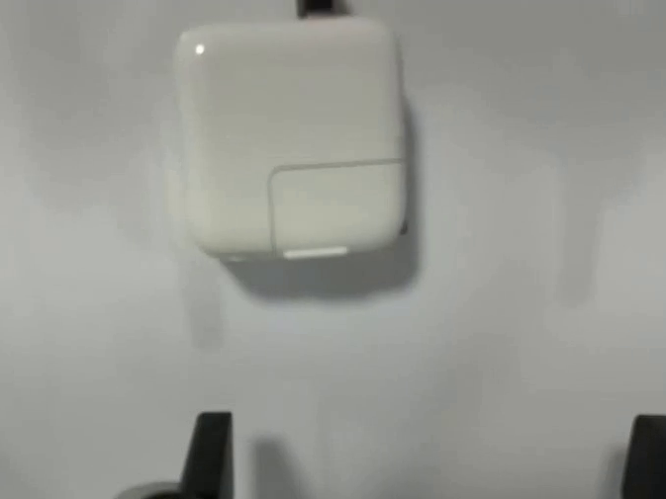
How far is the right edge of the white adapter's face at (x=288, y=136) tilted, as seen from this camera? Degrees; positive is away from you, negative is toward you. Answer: 6
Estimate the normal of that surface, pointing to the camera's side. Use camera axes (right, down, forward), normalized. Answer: [0.16, 0.14, -0.98]
